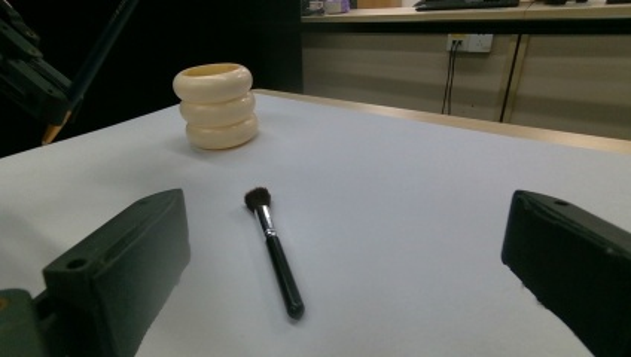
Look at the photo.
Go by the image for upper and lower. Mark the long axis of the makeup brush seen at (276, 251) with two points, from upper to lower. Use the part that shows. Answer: (254, 188) and (299, 318)
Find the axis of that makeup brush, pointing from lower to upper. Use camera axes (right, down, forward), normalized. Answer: (-0.33, -0.46, 0.82)
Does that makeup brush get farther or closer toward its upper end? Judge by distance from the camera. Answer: farther
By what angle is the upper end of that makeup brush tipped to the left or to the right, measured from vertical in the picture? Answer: 19° left
